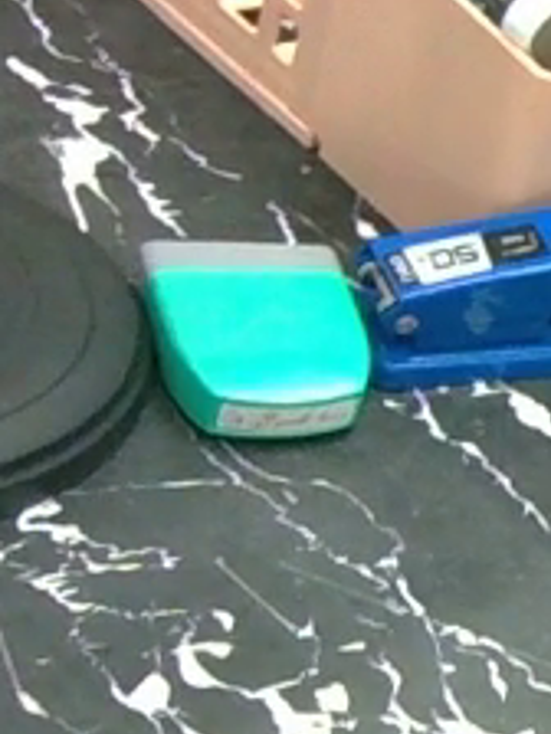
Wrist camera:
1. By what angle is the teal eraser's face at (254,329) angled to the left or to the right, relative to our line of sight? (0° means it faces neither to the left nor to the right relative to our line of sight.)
10° to the right
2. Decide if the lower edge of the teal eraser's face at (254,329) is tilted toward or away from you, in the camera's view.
Toward me
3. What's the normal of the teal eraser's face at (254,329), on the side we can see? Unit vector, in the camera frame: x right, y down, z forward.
x=0.14, y=-0.60, z=-0.79
